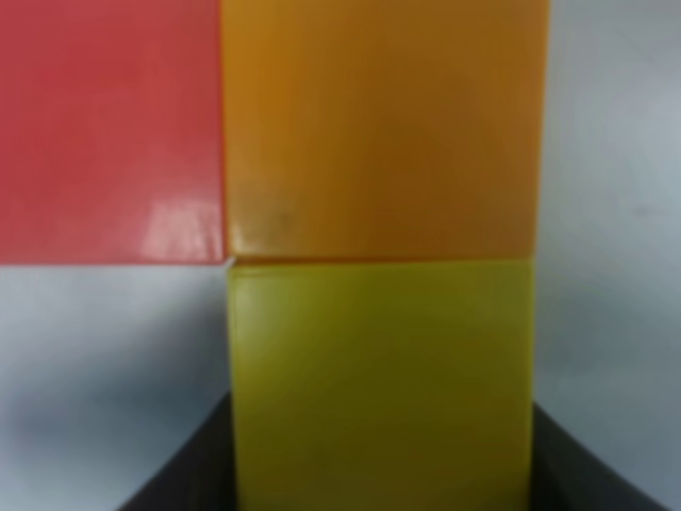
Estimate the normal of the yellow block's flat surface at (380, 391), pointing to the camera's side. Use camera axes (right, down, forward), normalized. (0.00, 0.06, -1.00)
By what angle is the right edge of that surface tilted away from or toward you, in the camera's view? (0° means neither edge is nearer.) away by 4°
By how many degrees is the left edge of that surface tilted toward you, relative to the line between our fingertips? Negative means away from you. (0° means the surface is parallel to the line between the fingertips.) 0
